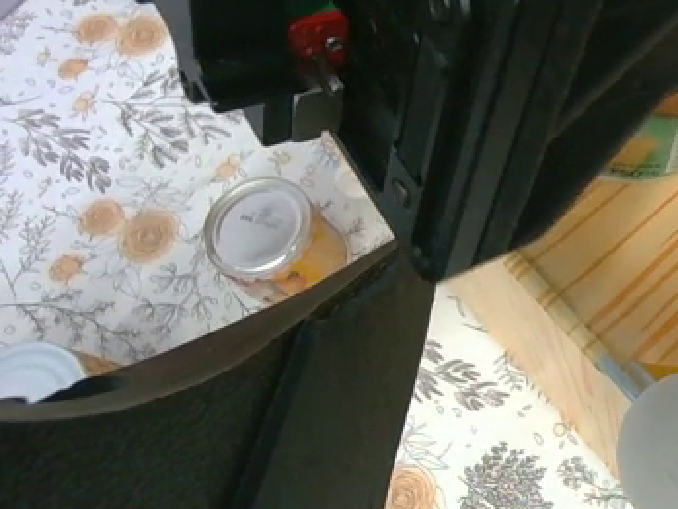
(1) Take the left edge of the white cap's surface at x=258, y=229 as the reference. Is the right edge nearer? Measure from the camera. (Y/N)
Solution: Y
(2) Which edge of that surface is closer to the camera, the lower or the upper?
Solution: lower
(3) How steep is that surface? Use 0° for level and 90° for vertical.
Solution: 2°
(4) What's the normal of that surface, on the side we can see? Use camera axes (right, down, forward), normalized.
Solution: (-0.35, -0.36, -0.87)
